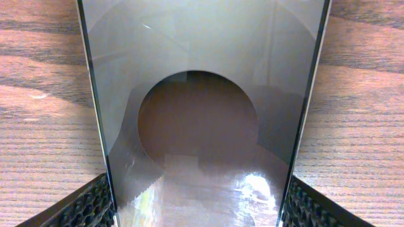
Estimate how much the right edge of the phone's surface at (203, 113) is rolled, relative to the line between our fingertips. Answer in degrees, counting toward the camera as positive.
0
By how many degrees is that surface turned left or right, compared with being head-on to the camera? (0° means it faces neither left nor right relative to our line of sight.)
0°.
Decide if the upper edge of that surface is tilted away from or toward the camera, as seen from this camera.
Toward the camera.
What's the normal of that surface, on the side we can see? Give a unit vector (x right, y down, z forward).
[-0.01, 0.35, -0.94]
